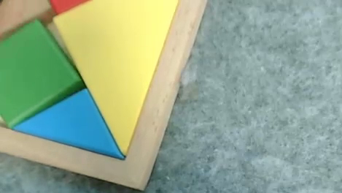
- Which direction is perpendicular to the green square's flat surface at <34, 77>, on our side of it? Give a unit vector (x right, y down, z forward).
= x=-0.17, y=-0.37, z=-0.91
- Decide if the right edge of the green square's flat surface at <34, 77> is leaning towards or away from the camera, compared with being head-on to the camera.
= Towards.
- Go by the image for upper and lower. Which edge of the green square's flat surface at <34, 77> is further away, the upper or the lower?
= Upper.
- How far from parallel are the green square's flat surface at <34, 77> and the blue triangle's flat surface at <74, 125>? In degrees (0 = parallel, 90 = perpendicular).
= 1°.
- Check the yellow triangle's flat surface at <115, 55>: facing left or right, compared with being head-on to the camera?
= Left.
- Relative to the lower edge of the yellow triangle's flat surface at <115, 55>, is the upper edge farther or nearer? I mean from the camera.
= Farther.
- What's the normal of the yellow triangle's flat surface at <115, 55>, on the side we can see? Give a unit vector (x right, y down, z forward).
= x=-0.15, y=-0.37, z=-0.92
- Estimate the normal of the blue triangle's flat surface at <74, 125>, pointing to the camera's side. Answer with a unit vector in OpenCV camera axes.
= x=-0.17, y=-0.39, z=-0.91
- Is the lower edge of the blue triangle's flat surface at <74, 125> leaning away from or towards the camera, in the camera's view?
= Towards.
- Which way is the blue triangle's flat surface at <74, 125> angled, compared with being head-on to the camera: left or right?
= Left.
